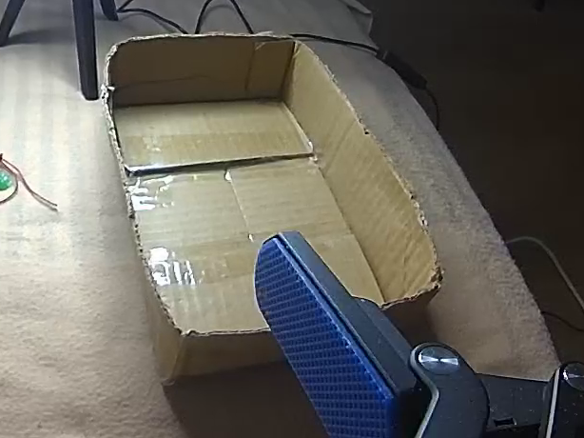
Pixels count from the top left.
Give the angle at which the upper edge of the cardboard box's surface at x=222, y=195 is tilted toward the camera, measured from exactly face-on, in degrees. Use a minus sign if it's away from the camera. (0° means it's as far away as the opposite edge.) -44
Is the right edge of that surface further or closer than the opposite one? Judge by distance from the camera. Further
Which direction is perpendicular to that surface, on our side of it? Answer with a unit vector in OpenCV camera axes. (0.27, -0.65, -0.71)
